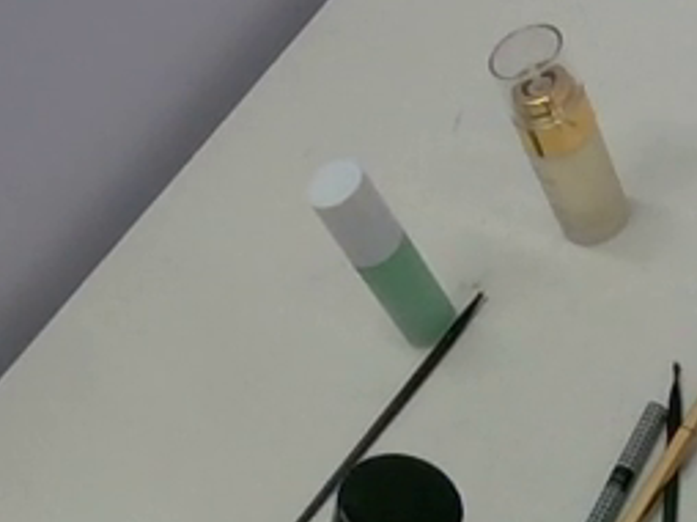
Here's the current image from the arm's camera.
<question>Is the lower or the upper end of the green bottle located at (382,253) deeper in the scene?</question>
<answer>Lower</answer>
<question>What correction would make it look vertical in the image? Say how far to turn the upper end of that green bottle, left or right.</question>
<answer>Turn it right by 35 degrees</answer>
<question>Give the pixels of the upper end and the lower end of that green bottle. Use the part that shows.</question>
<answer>(322,167) and (440,339)</answer>
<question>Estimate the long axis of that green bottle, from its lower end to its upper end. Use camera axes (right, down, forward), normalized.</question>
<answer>[-0.45, -0.61, -0.65]</answer>
